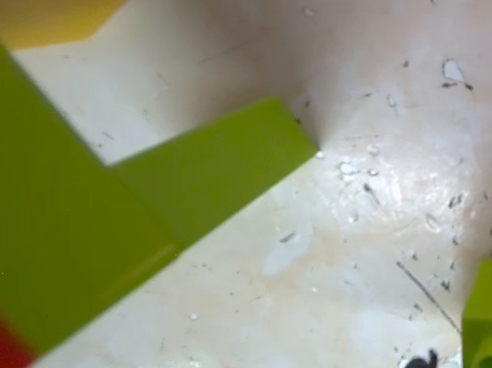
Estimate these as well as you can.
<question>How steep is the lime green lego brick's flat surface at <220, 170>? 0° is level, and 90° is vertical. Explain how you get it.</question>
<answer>Normal (right, down, forward): [0.59, -0.40, -0.70]
Up: [-0.58, 0.39, -0.72]
Result: 90 deg</answer>
